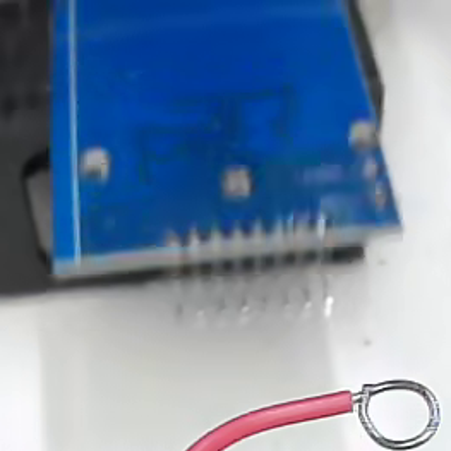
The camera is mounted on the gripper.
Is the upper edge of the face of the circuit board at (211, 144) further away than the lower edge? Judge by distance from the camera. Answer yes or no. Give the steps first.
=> Normal (right, down, forward): x=-0.02, y=-0.65, z=-0.76
Result: yes
